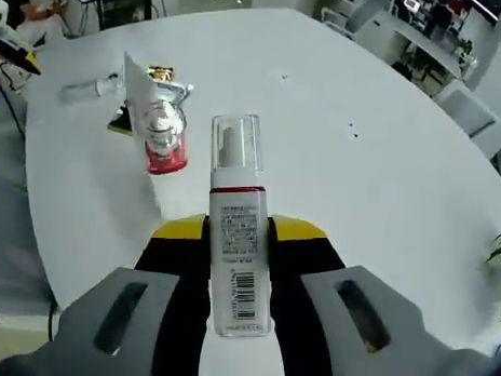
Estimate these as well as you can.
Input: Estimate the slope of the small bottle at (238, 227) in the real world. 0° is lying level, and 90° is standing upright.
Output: 22°.
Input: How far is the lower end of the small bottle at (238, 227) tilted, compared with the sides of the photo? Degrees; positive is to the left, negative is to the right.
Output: -2
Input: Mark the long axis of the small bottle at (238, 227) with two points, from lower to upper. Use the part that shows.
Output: (242, 336) and (235, 115)
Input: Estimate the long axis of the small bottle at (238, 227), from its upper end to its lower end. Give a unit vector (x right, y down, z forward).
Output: x=0.04, y=0.99, z=-0.11
